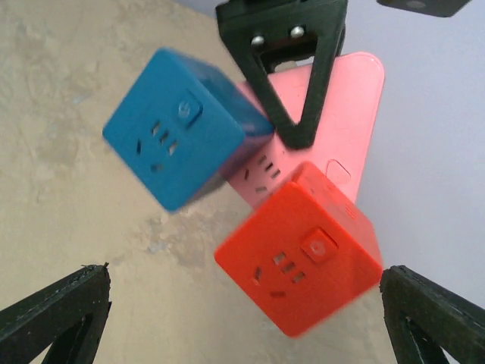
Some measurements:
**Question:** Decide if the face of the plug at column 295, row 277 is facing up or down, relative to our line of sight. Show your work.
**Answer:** Normal (right, down, forward): x=-0.31, y=0.25, z=-0.92
Result: Down.

